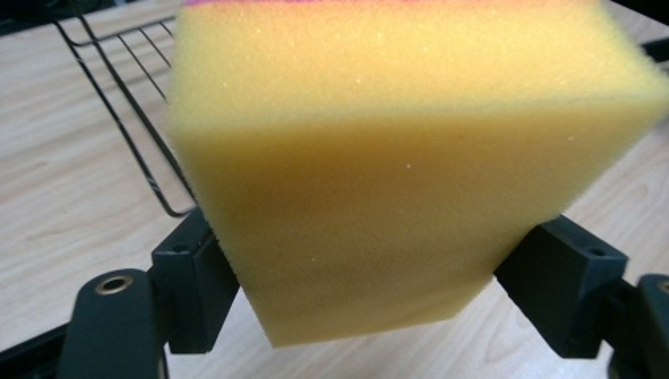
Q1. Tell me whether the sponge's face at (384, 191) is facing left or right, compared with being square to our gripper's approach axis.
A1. right

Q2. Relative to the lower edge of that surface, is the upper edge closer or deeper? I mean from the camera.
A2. closer

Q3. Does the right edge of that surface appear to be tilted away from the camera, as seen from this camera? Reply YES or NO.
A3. YES

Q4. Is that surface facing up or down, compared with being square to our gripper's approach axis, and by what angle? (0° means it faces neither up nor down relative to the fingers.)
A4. down by 36°

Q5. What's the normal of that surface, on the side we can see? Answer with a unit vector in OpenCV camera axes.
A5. [0.14, 0.80, -0.58]

